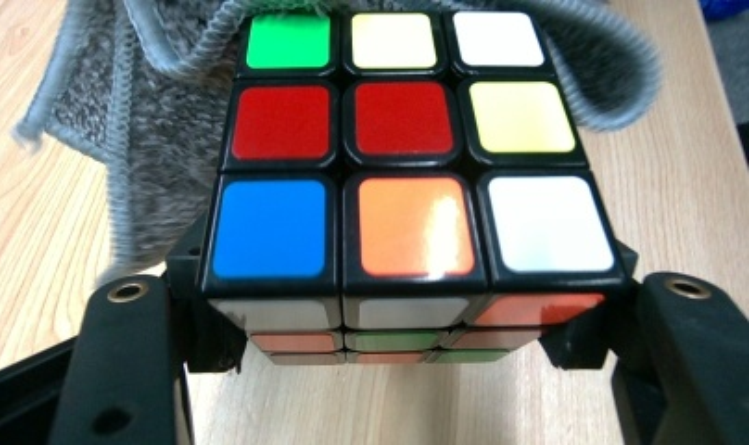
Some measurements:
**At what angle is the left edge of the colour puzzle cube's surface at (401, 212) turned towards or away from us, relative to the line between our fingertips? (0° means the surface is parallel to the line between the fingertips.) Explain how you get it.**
Normal (right, down, forward): [0.06, -0.42, -0.91]
Line between the fingertips: [1.00, 0.01, 0.05]
Result: 1° towards.

